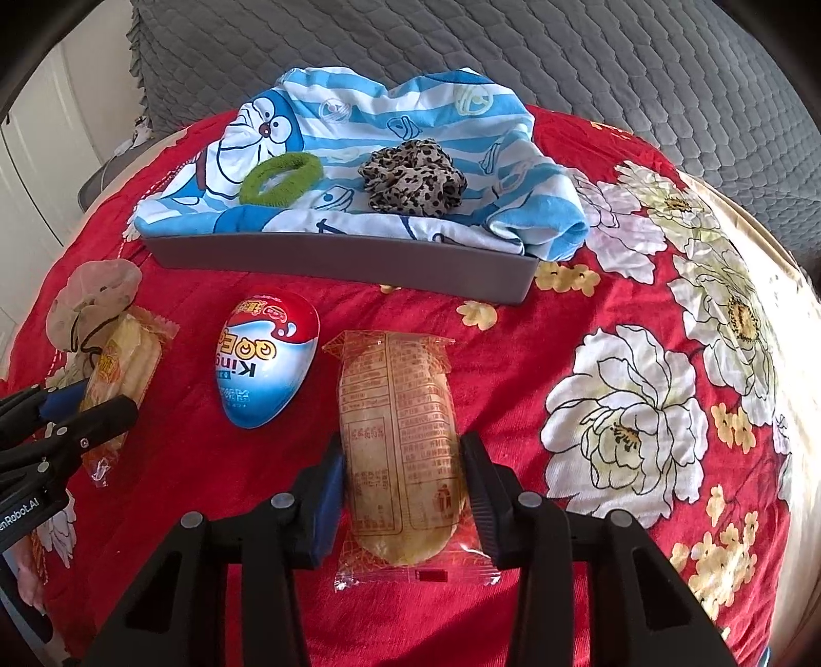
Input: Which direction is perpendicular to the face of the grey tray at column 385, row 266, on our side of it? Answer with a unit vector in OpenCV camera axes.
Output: (-0.23, 0.81, -0.54)
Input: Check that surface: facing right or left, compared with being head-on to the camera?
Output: left
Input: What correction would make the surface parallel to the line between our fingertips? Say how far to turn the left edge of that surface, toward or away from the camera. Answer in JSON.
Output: {"turn": "toward", "degrees": 14}
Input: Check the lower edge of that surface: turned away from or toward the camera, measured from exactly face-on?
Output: away
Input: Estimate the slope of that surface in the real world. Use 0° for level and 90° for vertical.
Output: 88 degrees
